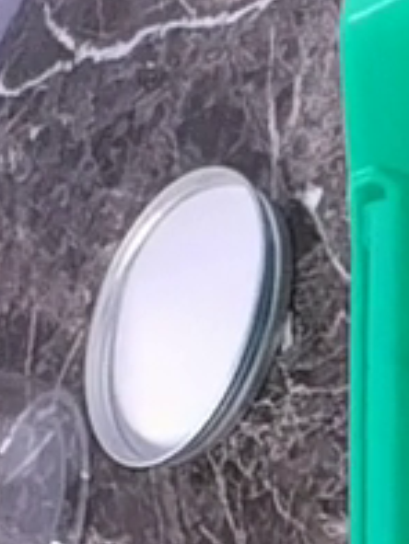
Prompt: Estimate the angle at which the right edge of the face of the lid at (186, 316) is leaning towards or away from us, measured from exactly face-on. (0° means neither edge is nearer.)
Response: towards by 58°

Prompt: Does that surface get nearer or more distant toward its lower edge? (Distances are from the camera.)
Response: nearer

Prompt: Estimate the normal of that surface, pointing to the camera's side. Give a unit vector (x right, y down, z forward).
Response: (-0.81, -0.26, -0.52)

